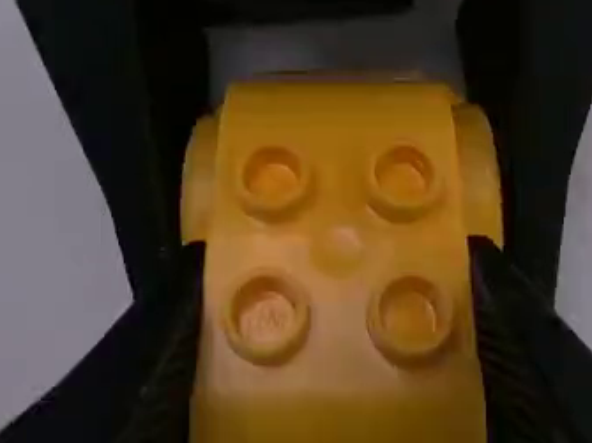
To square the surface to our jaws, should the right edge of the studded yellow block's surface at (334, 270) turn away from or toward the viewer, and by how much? Turn it 2 degrees toward the viewer.
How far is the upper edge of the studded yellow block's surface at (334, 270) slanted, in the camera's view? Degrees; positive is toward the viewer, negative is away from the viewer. -13
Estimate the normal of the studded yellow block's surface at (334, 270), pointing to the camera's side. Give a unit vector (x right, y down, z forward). x=-0.04, y=-0.28, z=-0.96
